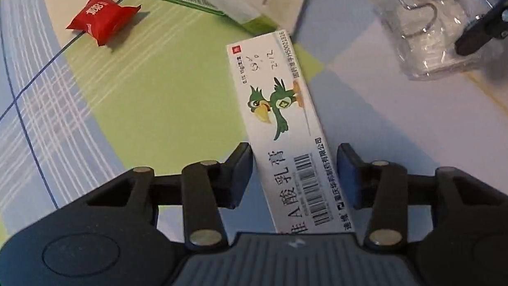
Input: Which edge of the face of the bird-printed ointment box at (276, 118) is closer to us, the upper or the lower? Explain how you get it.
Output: Normal (right, down, forward): (-0.17, -0.18, -0.97)
Result: Lower
